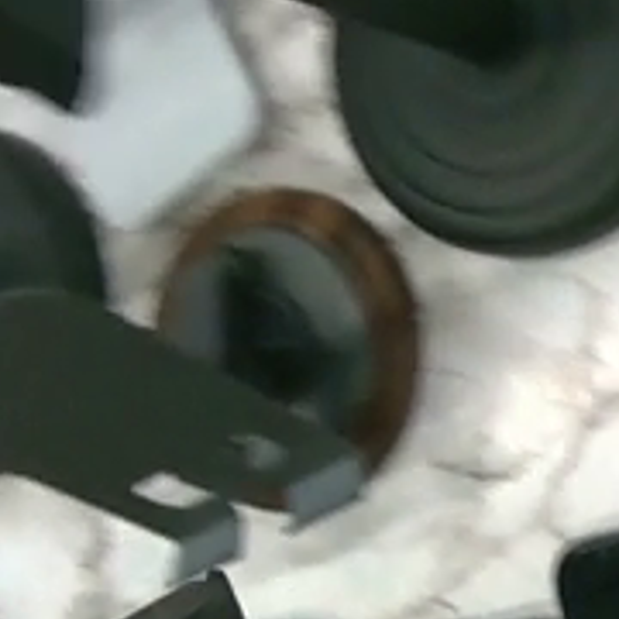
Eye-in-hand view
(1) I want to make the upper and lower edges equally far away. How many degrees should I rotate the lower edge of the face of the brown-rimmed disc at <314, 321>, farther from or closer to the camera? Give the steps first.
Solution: Normal (right, down, forward): x=-0.50, y=-0.09, z=-0.86
Result: turn it 6° farther from the camera
